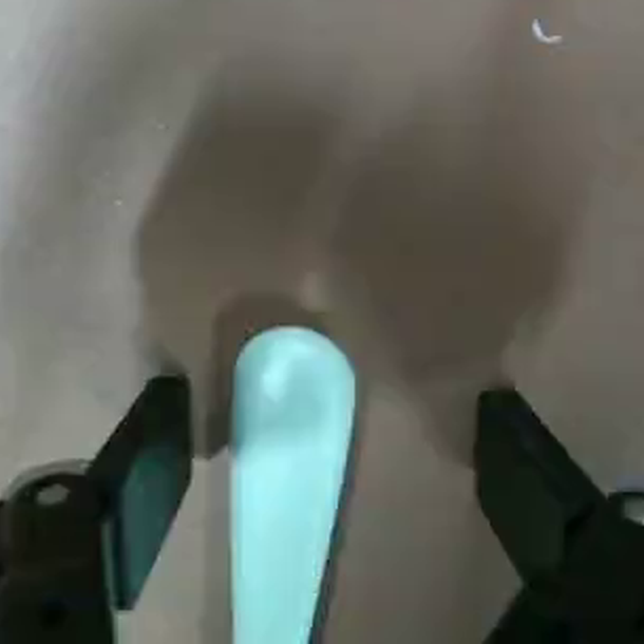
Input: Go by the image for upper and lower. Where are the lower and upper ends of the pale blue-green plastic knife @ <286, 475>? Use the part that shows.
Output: <274, 643> and <297, 328>
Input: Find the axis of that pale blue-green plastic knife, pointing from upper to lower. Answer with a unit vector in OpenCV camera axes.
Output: x=-0.07, y=0.87, z=0.49
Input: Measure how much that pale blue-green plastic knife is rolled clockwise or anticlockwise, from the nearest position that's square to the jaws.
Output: clockwise by 6 degrees
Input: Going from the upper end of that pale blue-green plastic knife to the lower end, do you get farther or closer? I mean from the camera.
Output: farther
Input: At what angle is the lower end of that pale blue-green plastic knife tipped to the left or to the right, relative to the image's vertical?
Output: left by 4 degrees
